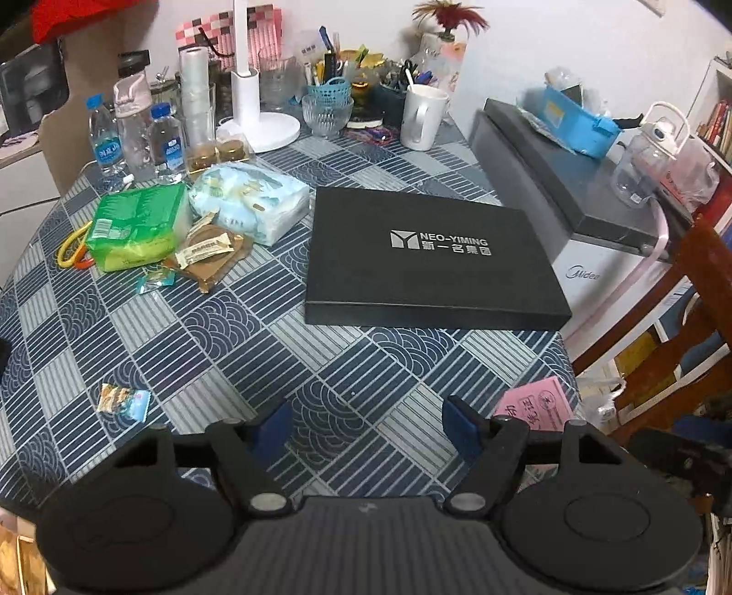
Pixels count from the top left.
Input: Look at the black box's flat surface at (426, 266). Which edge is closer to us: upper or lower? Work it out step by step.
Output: Normal (right, down, forward): (0.12, -0.59, -0.80)
Result: Lower.
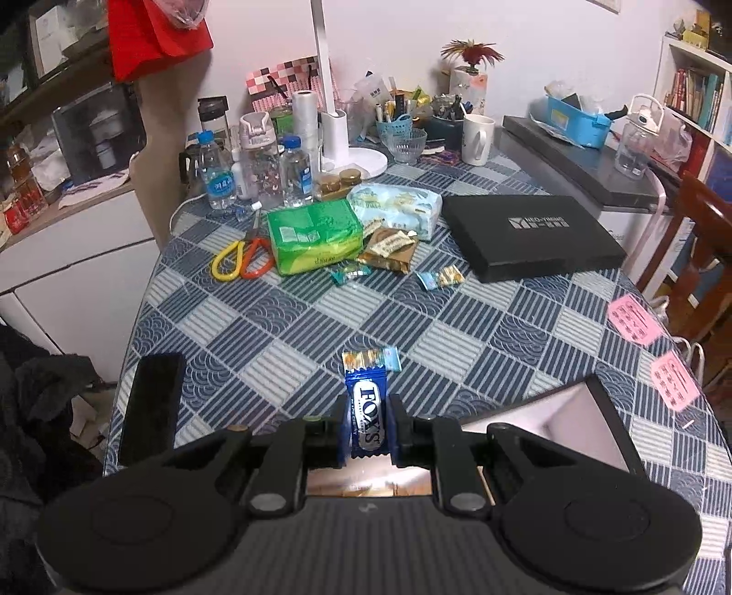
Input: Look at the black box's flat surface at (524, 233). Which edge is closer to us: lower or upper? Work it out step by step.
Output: Normal (right, down, forward): (-0.02, -0.69, -0.73)
Result: Lower.
